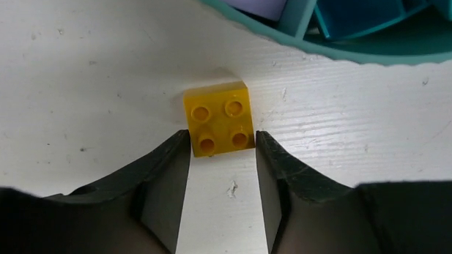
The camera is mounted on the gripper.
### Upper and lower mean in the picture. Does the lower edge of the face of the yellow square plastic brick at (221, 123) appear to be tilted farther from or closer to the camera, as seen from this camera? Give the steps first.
Normal (right, down, forward): x=-0.02, y=0.28, z=-0.96
Result: Farther from the camera

